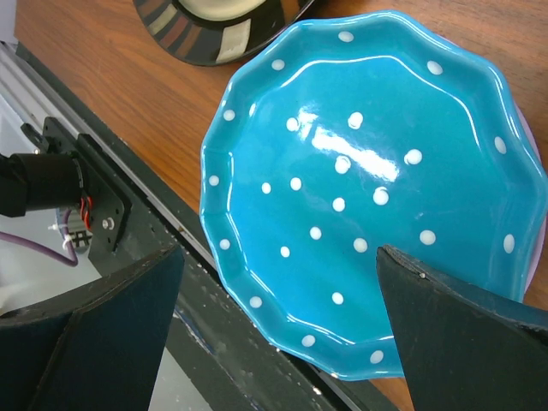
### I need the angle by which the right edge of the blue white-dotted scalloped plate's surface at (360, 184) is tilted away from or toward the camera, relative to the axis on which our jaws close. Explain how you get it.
Normal (right, down, forward): x=-0.61, y=0.15, z=-0.78
Line between the fingertips: x=1.00, y=0.00, z=-0.02
Result: 36° toward

